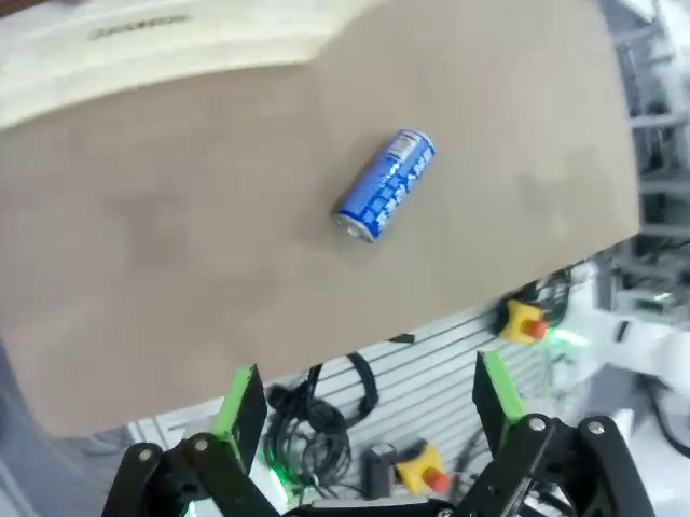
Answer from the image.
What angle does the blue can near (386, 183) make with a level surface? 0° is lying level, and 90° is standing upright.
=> 0°
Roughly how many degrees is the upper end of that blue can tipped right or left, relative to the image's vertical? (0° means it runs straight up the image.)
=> 35° right
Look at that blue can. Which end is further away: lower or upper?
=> the upper end
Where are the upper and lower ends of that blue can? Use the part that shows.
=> (422, 133) and (351, 234)
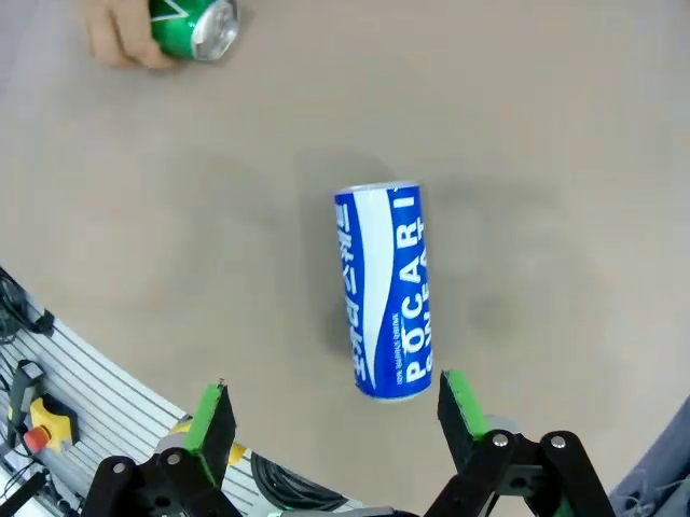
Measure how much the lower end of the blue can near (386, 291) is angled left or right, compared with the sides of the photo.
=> 6° right
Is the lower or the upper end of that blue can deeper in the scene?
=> the lower end
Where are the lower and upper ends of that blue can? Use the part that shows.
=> (396, 400) and (375, 184)
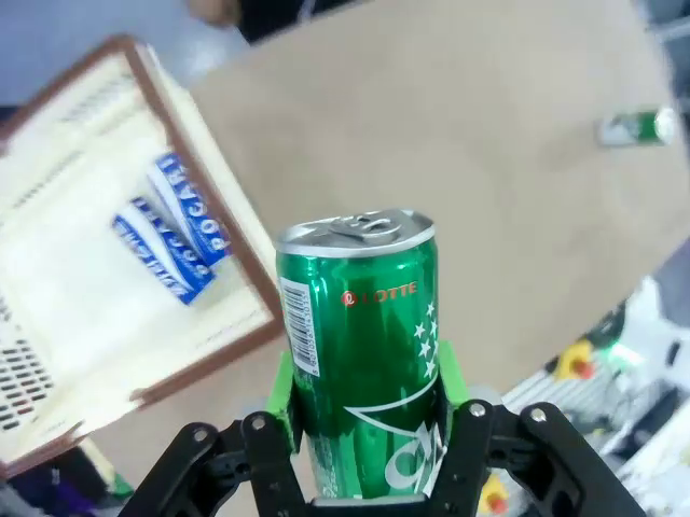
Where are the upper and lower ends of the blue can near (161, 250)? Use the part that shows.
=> (122, 209) and (202, 290)
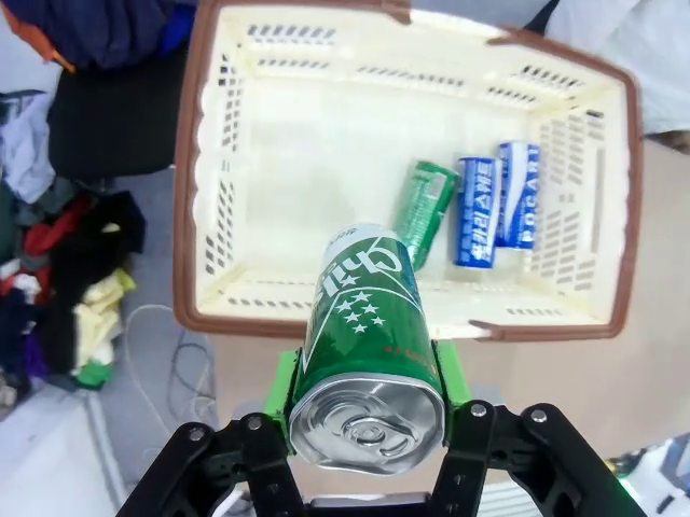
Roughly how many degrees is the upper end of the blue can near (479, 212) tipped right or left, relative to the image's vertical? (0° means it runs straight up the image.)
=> 3° right
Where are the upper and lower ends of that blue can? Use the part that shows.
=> (480, 157) and (475, 267)
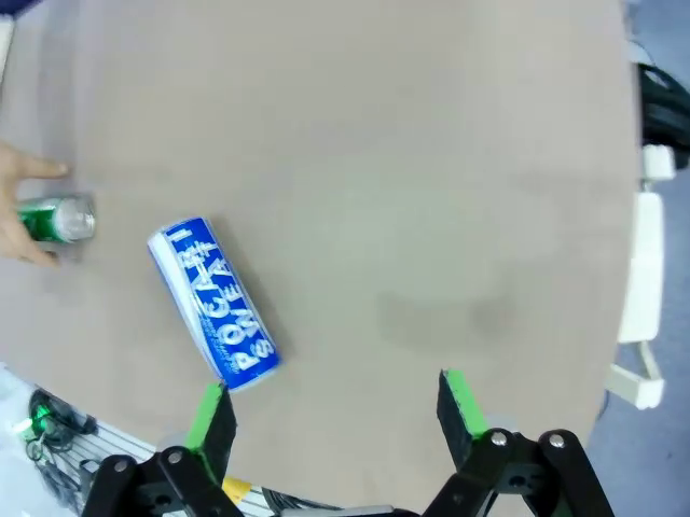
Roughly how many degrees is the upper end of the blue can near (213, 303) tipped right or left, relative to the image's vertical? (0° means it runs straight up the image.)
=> 27° left
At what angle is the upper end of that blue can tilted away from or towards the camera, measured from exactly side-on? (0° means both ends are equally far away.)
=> 4° away from the camera
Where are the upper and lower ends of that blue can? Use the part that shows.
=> (174, 222) and (256, 382)
